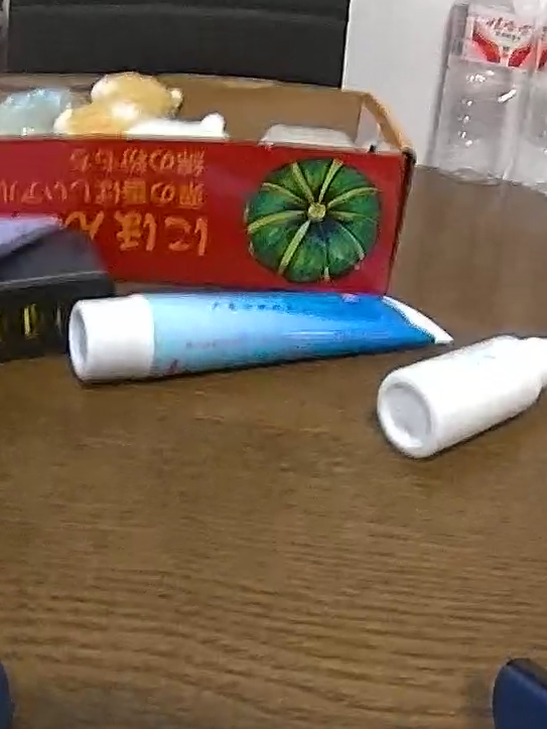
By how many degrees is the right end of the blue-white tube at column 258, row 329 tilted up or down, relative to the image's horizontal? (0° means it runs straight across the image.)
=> up by 3 degrees
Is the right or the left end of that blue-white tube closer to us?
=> left
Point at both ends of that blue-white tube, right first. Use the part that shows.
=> column 449, row 323 and column 68, row 342
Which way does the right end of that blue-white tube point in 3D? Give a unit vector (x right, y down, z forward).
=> [0.90, -0.06, 0.43]
